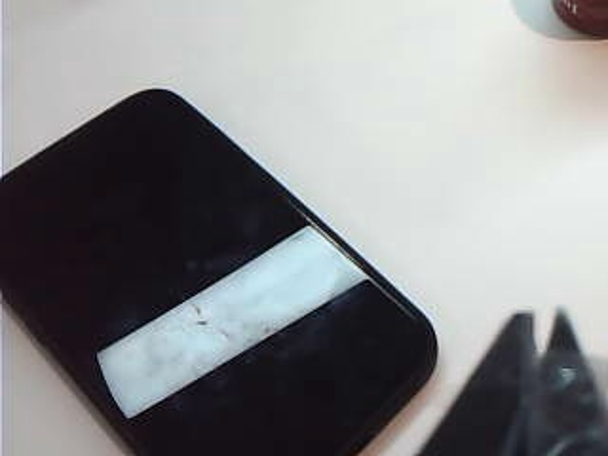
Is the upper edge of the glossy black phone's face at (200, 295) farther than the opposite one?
Yep.
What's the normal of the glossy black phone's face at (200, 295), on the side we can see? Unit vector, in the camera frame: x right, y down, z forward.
x=-0.22, y=-0.49, z=-0.84
